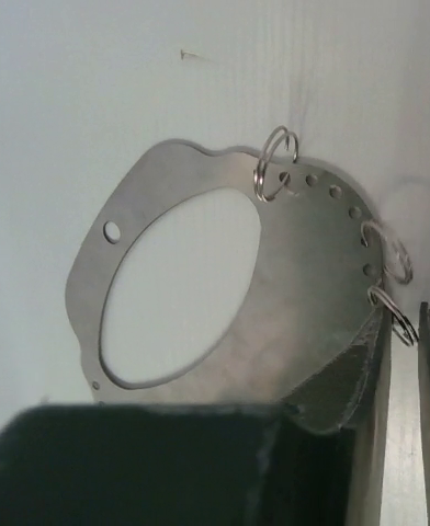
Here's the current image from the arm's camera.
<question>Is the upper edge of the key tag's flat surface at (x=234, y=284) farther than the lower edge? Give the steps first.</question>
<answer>Normal (right, down, forward): [-0.62, 0.26, -0.74]
Result: no</answer>
